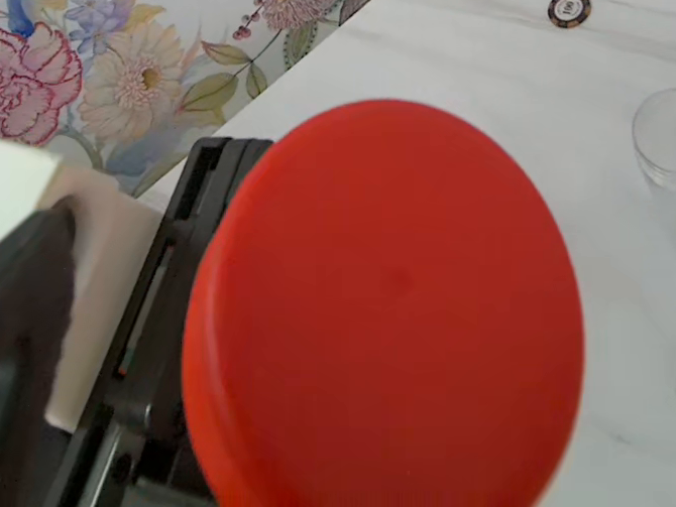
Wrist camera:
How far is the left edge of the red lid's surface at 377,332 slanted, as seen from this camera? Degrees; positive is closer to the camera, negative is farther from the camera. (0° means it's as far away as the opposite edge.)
8
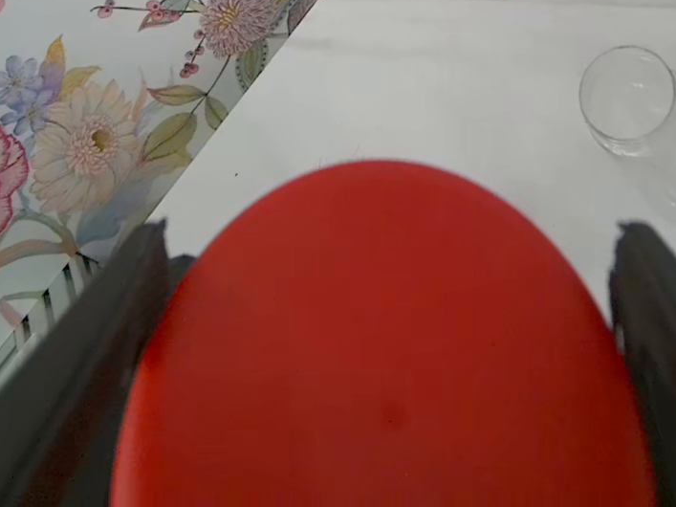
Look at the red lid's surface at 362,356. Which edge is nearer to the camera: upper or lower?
the lower edge
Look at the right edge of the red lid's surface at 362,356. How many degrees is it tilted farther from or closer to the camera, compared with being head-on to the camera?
2 degrees closer to the camera
